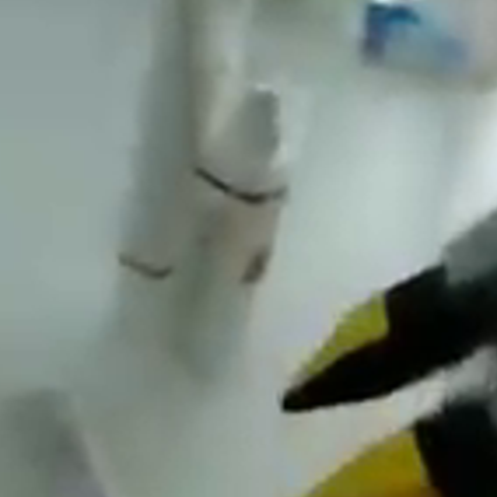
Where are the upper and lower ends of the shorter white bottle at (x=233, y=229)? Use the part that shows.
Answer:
(x=258, y=85) and (x=202, y=372)
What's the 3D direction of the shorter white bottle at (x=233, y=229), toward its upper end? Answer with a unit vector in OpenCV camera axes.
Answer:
[0.20, -0.87, -0.45]
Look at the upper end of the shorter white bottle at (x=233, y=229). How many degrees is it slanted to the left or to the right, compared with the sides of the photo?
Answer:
11° right
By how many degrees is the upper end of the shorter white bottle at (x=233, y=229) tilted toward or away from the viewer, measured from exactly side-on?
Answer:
27° toward
